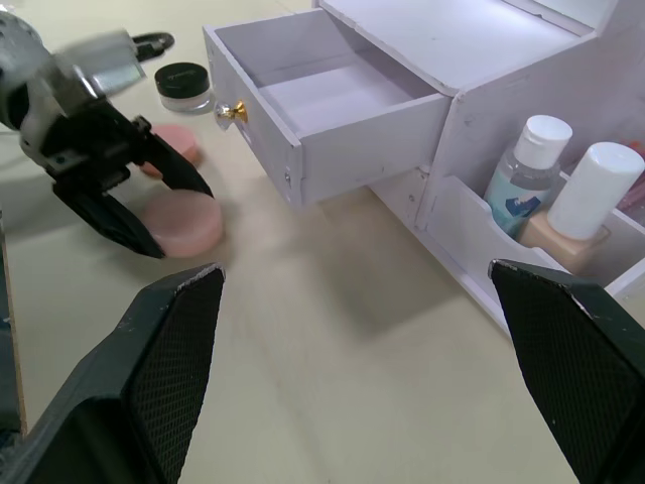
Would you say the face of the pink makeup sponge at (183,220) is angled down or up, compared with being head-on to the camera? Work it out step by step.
Normal (right, down, forward): (0.15, -0.58, -0.80)
Result: Up
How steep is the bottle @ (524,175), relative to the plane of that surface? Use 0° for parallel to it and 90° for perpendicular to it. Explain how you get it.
Ends: lower (495,228); upper (555,118)
Axis, upper to lower (right, down, forward): (-0.11, 0.72, 0.68)
Other normal: (0.15, -0.58, -0.80)
Result: 79 degrees
